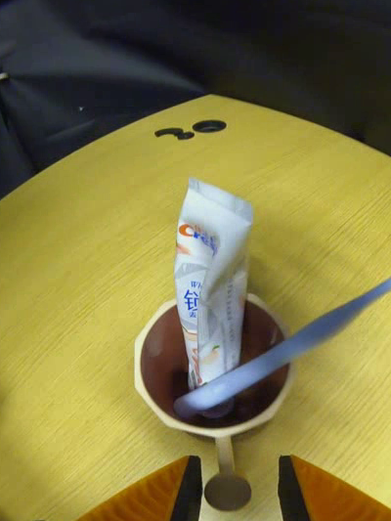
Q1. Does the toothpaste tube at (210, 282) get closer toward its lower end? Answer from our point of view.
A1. no

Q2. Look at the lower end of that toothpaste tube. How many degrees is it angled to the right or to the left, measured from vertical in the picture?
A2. right by 2°

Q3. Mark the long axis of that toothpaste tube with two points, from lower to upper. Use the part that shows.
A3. (214, 388) and (208, 178)

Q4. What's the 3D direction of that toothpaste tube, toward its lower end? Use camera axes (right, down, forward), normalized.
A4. [0.05, 0.91, 0.40]

